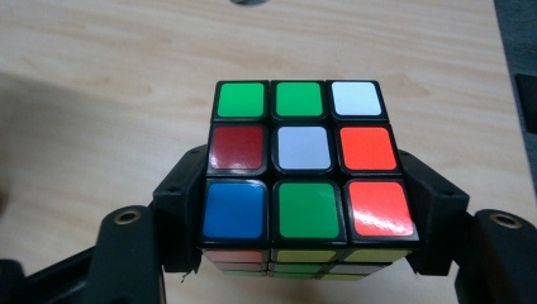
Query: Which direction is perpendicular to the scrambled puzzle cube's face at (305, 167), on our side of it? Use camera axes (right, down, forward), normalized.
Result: [-0.02, -0.48, -0.88]
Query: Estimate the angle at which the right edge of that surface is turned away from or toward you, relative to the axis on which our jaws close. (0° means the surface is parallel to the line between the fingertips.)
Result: toward me by 2 degrees
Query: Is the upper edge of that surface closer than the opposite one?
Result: no
